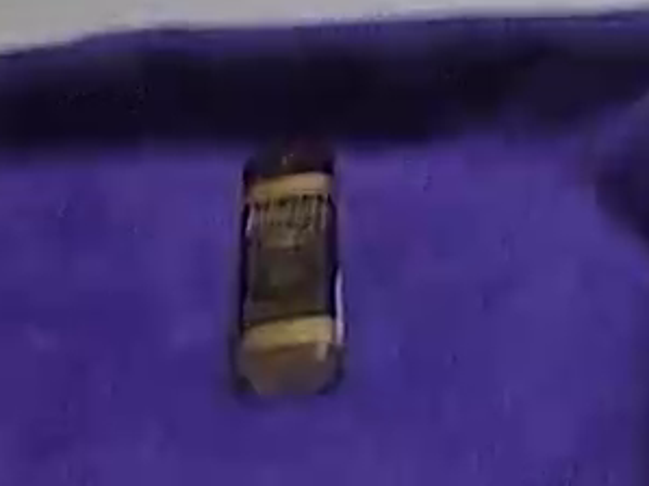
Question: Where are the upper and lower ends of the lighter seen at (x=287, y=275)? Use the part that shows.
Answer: (x=290, y=154) and (x=286, y=396)

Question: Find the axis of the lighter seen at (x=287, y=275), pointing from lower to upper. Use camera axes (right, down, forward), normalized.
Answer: x=-0.01, y=-0.59, z=0.81

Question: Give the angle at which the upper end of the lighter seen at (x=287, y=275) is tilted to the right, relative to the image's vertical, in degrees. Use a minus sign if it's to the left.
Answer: 1

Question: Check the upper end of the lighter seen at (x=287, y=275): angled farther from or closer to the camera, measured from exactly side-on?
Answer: Farther from the camera.

